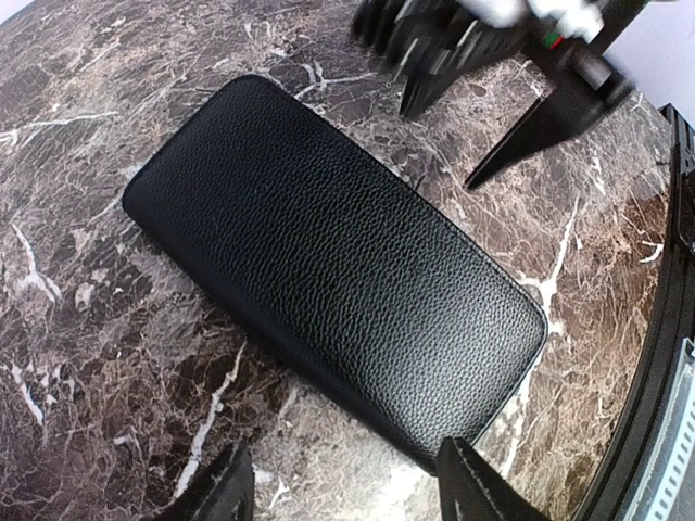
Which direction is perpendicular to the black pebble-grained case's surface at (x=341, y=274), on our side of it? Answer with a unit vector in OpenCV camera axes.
x=0.05, y=-0.17, z=-0.98
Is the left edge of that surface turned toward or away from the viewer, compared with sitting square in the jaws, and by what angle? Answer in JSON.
{"direction": "toward", "degrees": 2}
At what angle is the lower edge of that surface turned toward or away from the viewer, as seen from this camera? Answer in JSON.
{"direction": "toward", "degrees": 7}
